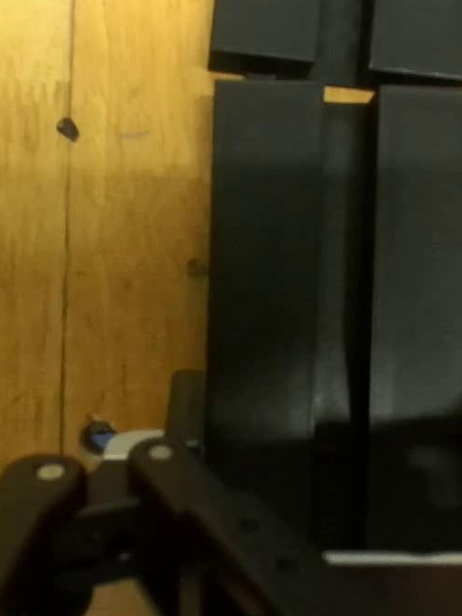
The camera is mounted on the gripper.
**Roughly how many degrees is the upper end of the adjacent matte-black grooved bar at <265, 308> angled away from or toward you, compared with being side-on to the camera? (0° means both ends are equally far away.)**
3 degrees away from me.

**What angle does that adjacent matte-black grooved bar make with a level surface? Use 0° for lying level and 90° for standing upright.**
1 degree.

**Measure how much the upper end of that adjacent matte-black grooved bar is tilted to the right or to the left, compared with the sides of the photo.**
2 degrees to the right.

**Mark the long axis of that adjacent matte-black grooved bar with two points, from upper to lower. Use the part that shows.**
<273, 81> and <256, 534>

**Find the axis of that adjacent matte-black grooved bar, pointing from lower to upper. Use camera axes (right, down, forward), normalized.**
(0.04, -1.00, 0.05)

